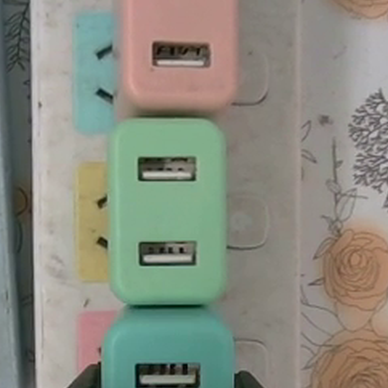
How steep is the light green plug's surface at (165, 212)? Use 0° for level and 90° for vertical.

4°.

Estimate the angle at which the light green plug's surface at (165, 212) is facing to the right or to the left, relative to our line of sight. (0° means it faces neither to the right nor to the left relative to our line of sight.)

9° to the right.

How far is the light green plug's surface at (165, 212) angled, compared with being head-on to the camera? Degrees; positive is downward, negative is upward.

-4

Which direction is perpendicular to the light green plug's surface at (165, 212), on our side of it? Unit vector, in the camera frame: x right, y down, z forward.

(0.20, -0.09, -0.97)

